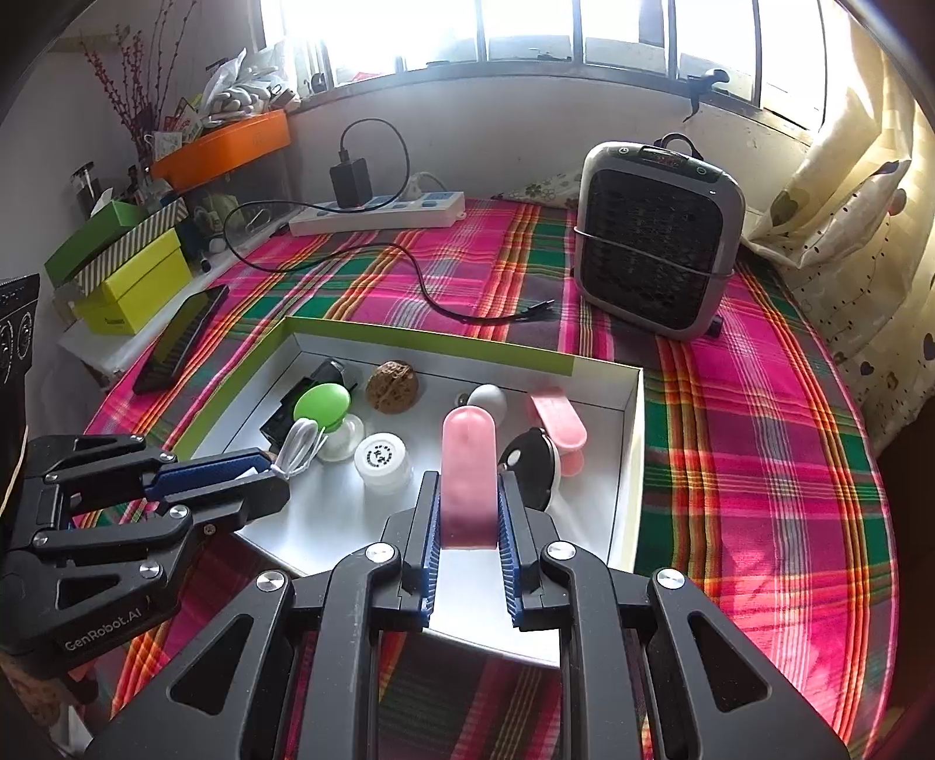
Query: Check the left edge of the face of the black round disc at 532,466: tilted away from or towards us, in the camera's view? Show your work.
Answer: Normal (right, down, forward): [-0.85, -0.38, -0.37]
Result: away
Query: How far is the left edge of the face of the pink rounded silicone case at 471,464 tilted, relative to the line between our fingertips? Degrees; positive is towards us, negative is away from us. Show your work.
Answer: Normal (right, down, forward): [-0.06, -0.60, -0.80]
Line between the fingertips: [1.00, 0.00, 0.01]
Result: -4
